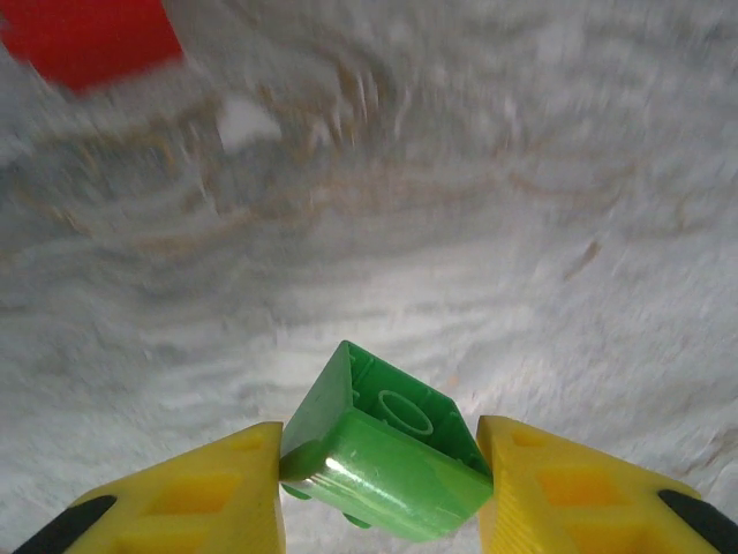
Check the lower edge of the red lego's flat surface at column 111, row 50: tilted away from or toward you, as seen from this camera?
Away

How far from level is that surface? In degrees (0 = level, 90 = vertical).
88 degrees

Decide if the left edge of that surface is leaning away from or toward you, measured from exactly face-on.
Toward

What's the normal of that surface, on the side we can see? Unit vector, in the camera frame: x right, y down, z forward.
(0.40, 0.90, 0.16)

